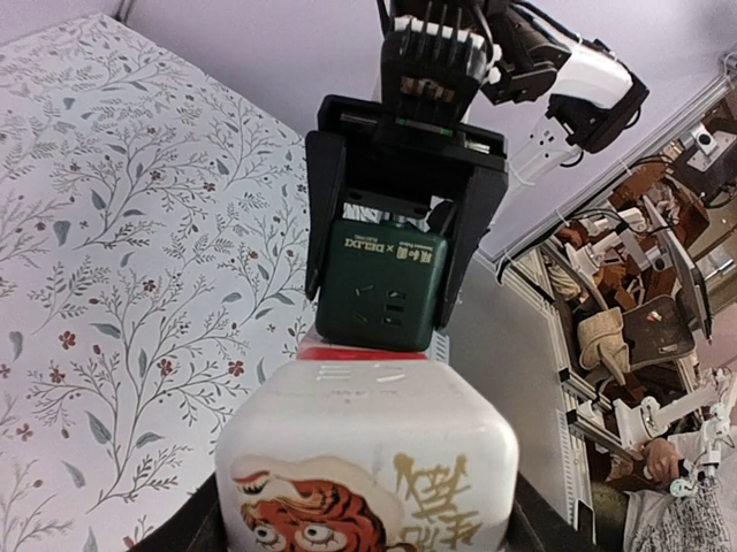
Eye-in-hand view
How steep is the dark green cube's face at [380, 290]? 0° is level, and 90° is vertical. 59 deg
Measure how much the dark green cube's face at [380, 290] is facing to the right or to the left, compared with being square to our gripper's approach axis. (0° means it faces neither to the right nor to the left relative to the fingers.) To the left by 2 deg
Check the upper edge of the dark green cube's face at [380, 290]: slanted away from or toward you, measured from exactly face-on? Toward me
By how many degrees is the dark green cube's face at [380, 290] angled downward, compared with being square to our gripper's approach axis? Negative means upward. -19
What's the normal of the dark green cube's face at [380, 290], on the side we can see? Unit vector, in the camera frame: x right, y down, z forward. (-0.03, 0.11, -0.99)
